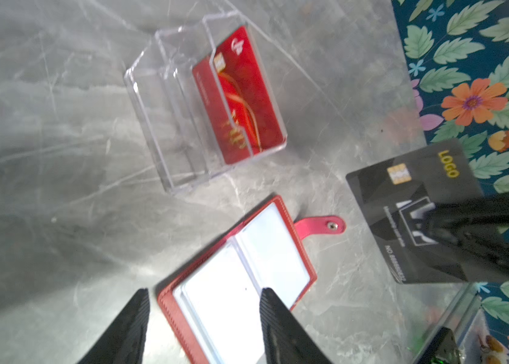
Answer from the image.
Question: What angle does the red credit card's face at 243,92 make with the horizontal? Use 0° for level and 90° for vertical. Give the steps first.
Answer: Normal (right, down, forward): [-0.42, 0.27, -0.87]
Up: [0.63, -0.15, -0.76]
Result: 69 deg

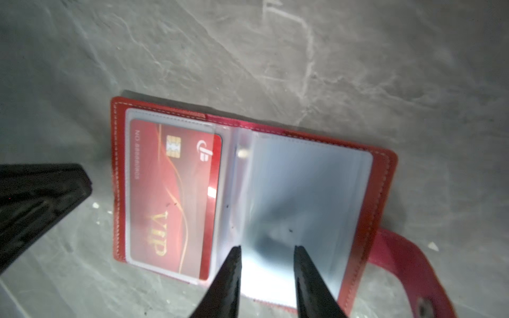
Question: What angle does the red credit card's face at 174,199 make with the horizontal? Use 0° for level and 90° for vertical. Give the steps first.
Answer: Normal (right, down, forward): [-0.19, 0.20, -0.96]
Up: [-0.19, 0.21, -0.96]
Result: 1 deg

